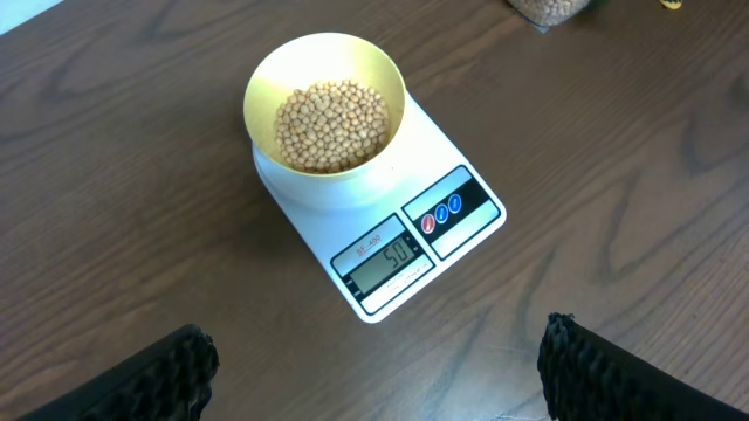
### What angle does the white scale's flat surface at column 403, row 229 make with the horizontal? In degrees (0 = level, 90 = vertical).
6°

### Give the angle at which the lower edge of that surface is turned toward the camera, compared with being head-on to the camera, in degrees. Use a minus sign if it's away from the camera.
9

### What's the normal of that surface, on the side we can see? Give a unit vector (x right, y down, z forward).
[0.06, -0.21, -0.98]

